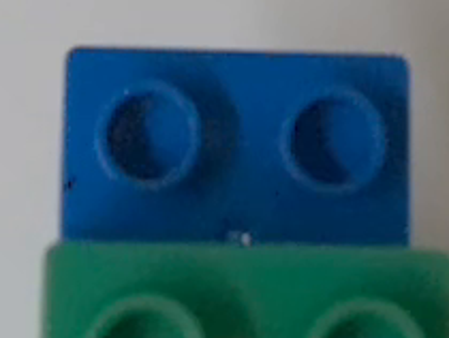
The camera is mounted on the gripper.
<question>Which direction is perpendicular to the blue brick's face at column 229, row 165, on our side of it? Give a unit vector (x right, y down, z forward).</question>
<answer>[0.04, -0.08, -1.00]</answer>
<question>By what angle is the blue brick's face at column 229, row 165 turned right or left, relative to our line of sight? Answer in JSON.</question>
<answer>{"direction": "right", "degrees": 3}</answer>
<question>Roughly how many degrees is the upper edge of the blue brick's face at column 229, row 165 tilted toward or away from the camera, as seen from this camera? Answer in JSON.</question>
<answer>{"direction": "away", "degrees": 5}</answer>
